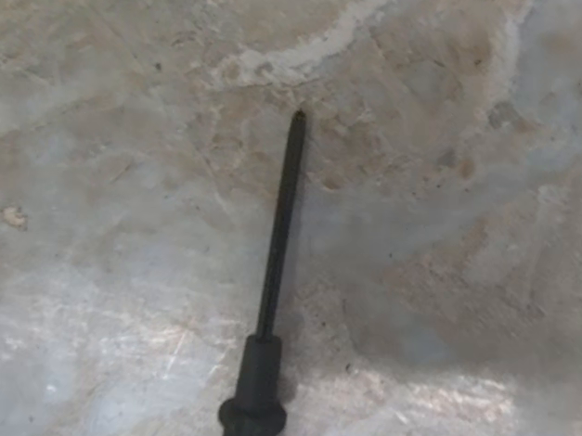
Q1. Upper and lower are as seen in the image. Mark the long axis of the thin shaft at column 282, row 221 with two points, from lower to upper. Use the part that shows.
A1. column 262, row 337 and column 301, row 110

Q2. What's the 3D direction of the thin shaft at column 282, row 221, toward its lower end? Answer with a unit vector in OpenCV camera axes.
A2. (-0.16, 0.98, 0.12)

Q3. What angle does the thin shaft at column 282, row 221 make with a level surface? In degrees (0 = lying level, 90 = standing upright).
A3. 6 degrees

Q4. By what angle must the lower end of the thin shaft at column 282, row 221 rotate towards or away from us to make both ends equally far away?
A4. Turn it towards us by 7 degrees

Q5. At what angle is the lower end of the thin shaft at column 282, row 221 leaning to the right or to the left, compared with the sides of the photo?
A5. To the left by 10 degrees

